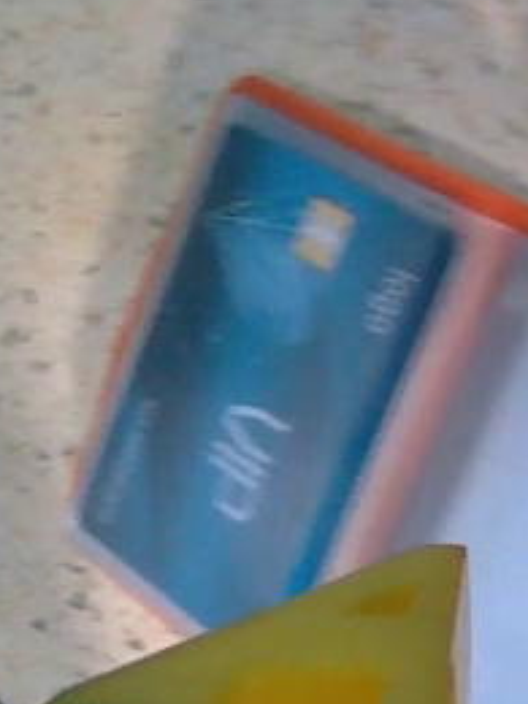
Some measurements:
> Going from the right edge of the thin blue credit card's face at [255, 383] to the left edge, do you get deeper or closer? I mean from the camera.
deeper
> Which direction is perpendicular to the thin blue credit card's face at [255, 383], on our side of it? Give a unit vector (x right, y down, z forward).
(-0.60, 0.06, -0.79)
